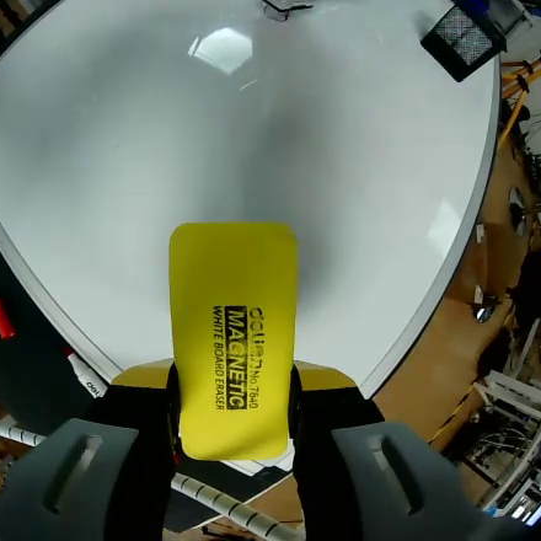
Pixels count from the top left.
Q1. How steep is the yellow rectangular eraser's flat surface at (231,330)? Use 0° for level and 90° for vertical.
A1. 6 deg

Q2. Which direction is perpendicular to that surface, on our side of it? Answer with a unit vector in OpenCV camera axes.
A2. x=0.17, y=-0.06, z=-0.98

